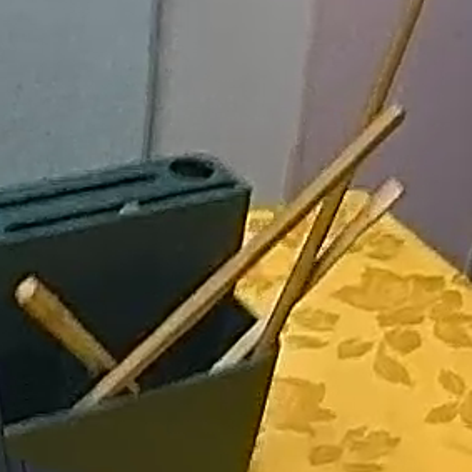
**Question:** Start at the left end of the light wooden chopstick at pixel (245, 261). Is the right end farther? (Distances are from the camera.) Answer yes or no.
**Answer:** no

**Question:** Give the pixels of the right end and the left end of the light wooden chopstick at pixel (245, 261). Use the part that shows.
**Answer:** (399, 109) and (84, 407)

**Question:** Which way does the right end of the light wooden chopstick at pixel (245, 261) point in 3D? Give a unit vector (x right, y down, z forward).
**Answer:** x=0.71, y=-0.67, z=-0.22

